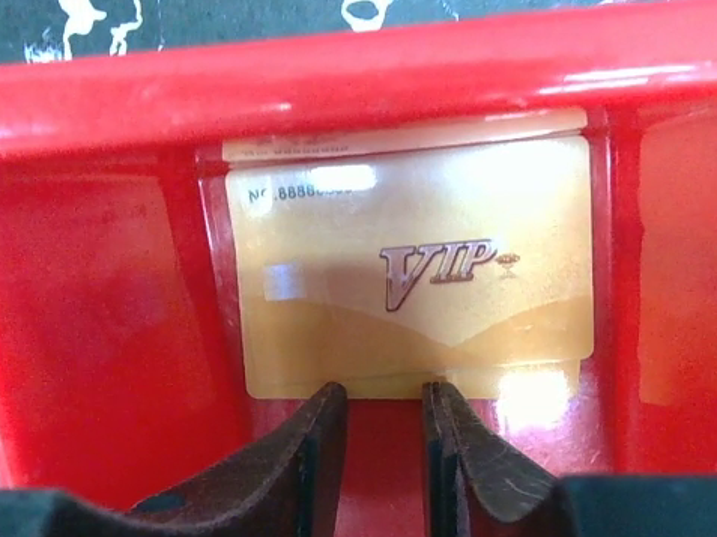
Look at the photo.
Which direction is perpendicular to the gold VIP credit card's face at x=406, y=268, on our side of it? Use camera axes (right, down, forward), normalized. (-0.11, 0.21, -0.97)
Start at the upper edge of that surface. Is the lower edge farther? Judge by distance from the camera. yes
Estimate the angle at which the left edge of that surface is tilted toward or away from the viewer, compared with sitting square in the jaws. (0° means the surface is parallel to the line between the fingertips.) 3° away
